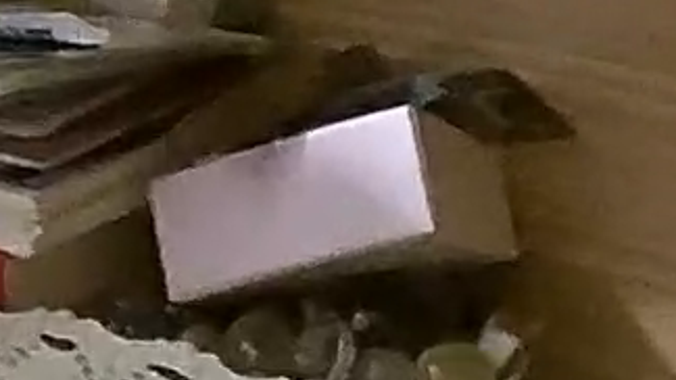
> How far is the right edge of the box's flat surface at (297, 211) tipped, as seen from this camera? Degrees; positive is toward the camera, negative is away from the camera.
25
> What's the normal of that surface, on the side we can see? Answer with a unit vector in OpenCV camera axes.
x=-0.39, y=-0.04, z=-0.92
